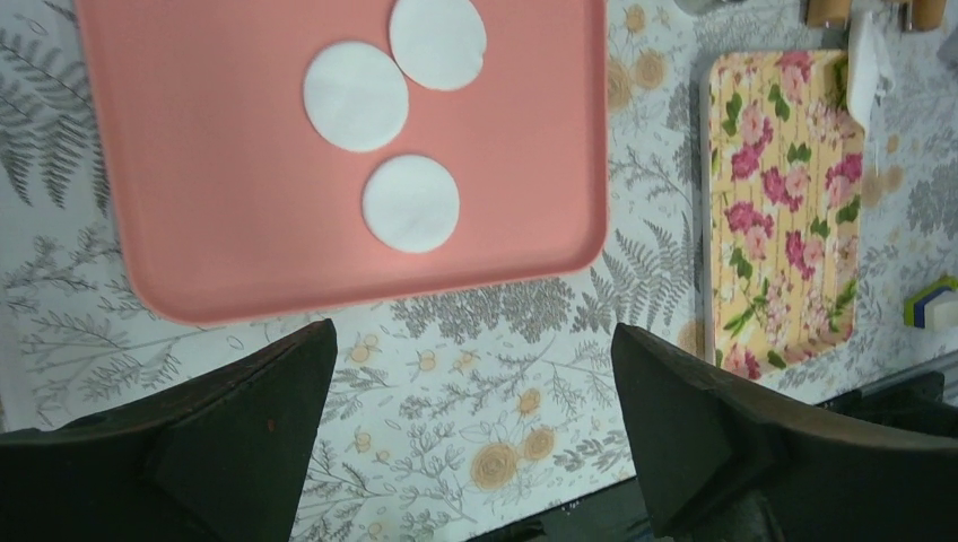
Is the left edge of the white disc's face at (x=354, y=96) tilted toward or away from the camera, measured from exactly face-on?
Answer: toward the camera
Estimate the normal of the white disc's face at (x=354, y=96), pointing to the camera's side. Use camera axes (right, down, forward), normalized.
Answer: [0.40, 0.13, -0.91]
